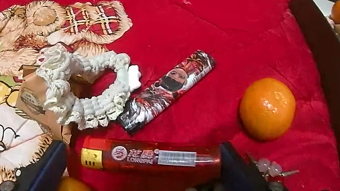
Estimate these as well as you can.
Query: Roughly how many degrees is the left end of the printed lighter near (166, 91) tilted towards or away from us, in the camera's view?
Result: 22° towards us
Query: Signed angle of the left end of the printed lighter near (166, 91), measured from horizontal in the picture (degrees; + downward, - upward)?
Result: 40
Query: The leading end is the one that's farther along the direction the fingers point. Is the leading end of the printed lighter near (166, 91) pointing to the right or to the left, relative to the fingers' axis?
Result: to the right
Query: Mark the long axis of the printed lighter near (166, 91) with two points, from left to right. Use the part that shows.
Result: (122, 126) and (210, 54)
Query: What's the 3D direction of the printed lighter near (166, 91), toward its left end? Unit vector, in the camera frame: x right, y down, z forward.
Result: (-0.72, 0.60, -0.34)
